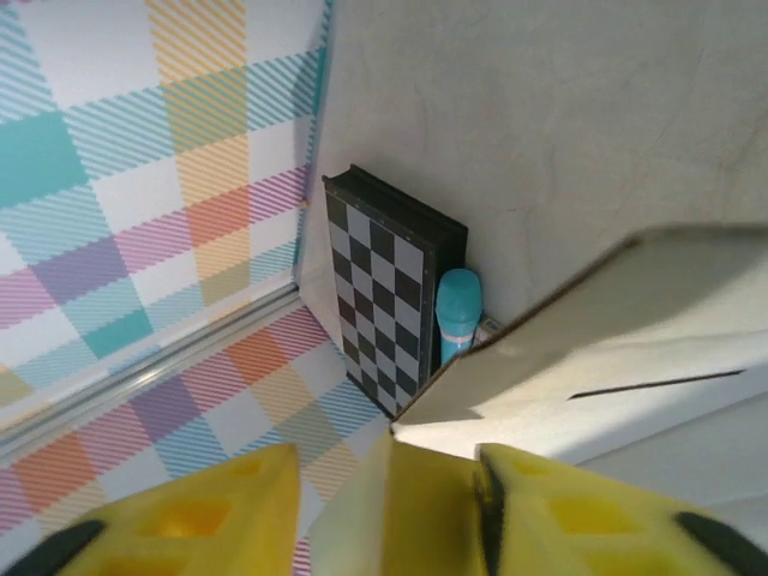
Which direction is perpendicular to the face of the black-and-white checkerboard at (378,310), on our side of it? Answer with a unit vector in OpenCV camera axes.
[-0.76, 0.44, -0.48]

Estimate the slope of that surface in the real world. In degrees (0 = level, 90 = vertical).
0 degrees.

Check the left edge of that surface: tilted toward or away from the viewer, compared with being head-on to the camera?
Away from the viewer.

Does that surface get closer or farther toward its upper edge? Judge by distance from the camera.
Closer.

